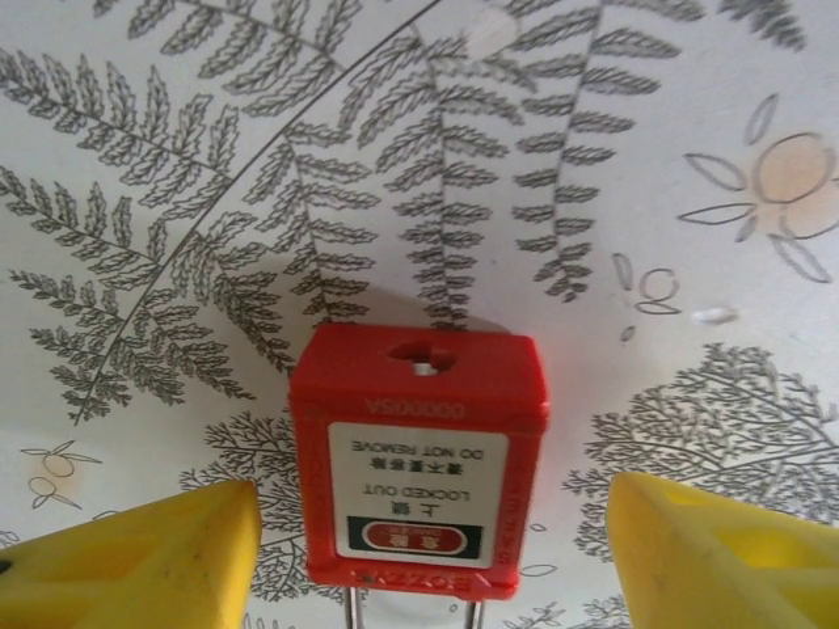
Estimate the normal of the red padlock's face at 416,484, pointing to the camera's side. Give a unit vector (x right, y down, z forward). (-0.08, 0.43, -0.90)
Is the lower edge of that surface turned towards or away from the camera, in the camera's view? Away
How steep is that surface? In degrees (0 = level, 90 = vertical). 1 deg
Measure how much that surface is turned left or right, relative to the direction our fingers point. Left by 4 deg
